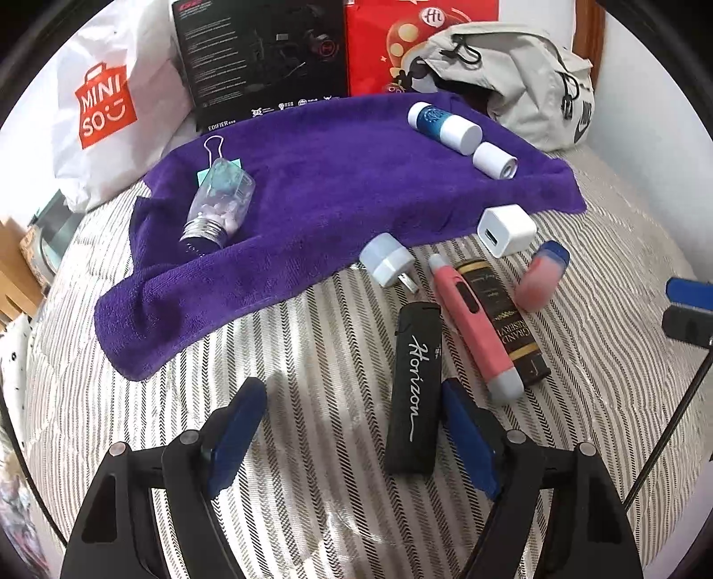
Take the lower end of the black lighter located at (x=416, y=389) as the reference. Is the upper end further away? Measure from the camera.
Yes.
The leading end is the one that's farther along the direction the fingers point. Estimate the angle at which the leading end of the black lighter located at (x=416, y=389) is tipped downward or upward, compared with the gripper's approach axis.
46 degrees up.
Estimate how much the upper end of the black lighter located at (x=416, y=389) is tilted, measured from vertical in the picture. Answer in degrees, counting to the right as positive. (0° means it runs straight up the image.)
5
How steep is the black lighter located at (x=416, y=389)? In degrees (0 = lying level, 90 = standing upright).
1 degree.
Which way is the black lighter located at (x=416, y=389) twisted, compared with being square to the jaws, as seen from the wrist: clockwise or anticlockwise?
Clockwise.
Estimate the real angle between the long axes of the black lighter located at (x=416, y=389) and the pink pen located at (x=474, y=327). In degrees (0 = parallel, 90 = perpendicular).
27 degrees.
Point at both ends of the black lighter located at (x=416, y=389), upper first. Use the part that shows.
(x=421, y=302) and (x=405, y=475)
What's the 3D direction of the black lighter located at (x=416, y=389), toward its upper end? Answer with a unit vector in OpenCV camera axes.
[0.15, -0.83, 0.54]
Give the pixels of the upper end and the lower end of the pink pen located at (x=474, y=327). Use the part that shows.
(x=431, y=255) and (x=512, y=401)
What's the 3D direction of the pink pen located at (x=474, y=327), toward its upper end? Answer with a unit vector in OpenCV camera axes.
[-0.31, -0.77, 0.56]
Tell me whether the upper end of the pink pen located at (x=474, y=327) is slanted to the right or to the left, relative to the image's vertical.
Left.
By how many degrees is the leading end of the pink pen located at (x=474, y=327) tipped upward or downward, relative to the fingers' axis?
42 degrees up.
